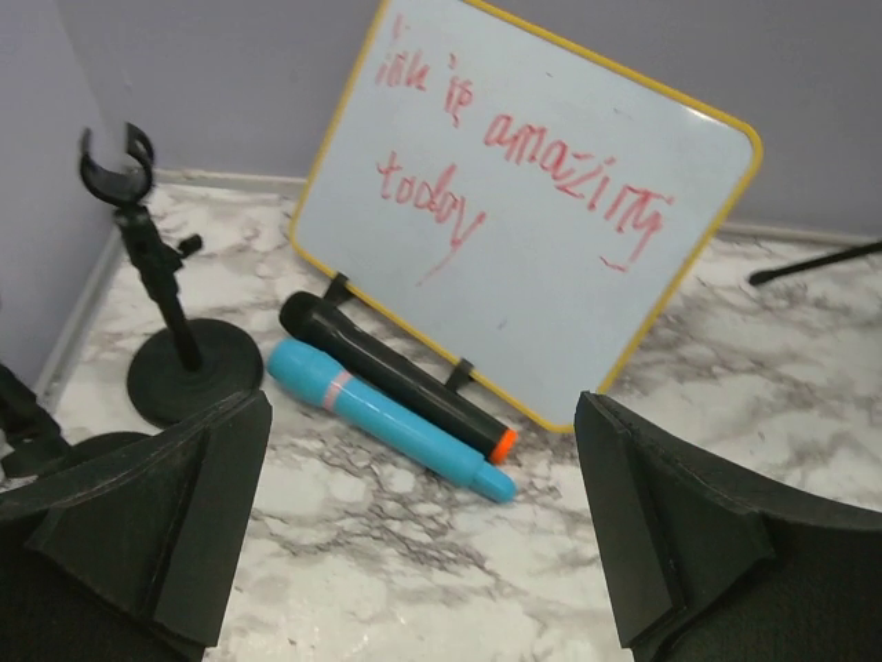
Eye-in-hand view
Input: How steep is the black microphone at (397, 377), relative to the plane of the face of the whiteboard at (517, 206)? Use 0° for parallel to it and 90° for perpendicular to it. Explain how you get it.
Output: Ends: right (508, 452); left (285, 301)
Axis, left to right (right, down, forward): x=0.83, y=0.53, z=-0.18
Other normal: x=-0.41, y=0.11, z=-0.90
Result: 7°.
